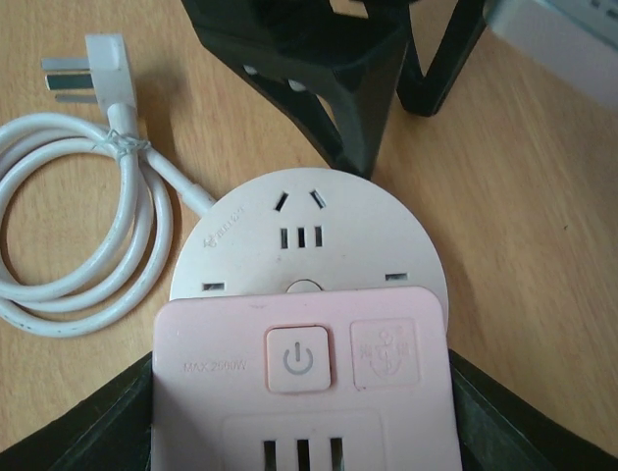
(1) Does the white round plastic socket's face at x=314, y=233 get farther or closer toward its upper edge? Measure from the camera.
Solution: Farther
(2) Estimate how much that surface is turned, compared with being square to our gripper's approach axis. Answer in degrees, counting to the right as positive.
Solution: -5
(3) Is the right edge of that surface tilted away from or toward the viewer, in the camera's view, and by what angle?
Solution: 3 degrees toward
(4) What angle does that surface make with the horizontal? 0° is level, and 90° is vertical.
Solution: 2 degrees
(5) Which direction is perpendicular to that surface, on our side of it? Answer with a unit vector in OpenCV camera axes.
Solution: (-0.06, -0.23, -0.97)
